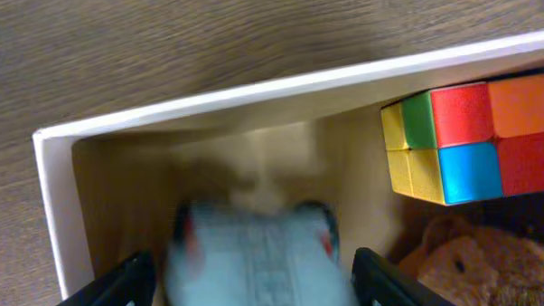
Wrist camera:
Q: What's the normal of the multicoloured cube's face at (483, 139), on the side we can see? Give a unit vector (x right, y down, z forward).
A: x=0.05, y=-0.02, z=-1.00
